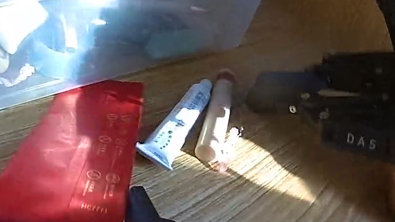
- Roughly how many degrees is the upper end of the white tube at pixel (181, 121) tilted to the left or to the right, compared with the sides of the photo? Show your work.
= Ends: upper (208, 80); lower (152, 162)
Result: Right by 34°
